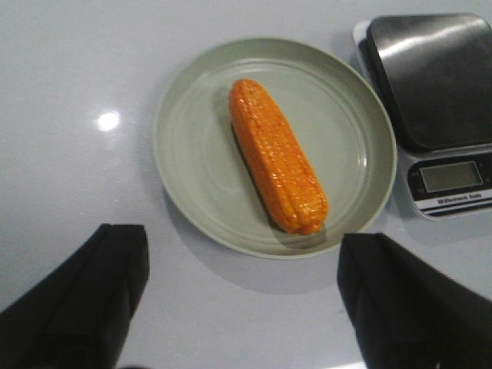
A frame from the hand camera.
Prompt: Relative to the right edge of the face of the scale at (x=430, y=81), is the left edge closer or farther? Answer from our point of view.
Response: closer

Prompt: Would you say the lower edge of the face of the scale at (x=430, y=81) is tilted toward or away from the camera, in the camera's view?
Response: toward

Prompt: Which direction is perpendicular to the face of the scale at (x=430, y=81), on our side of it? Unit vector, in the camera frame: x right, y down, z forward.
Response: x=0.17, y=-0.34, z=-0.93

